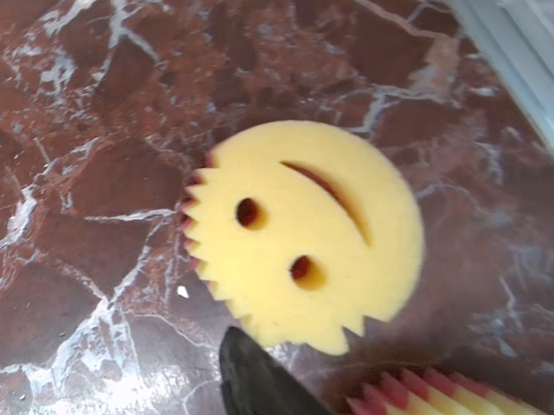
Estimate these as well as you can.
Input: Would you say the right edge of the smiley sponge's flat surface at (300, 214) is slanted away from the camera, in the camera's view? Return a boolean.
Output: true
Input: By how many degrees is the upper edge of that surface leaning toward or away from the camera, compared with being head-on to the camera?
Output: toward the camera by 4°
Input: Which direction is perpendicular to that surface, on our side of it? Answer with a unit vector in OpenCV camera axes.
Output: [0.30, 0.05, -0.95]
